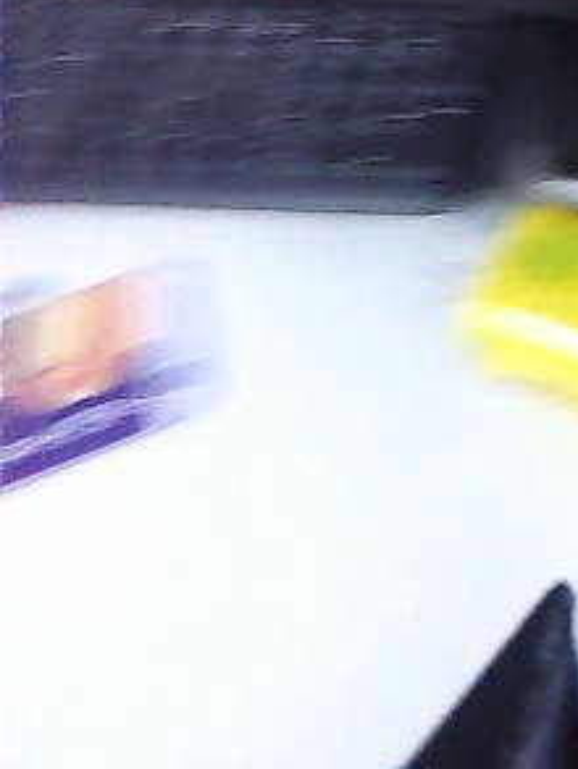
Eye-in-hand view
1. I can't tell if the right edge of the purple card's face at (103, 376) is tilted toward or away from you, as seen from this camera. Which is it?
toward
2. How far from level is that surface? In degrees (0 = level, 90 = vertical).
2 deg
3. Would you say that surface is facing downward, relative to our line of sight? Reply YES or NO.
NO
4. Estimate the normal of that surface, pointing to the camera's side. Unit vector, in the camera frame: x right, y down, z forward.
[-0.39, -0.41, -0.82]
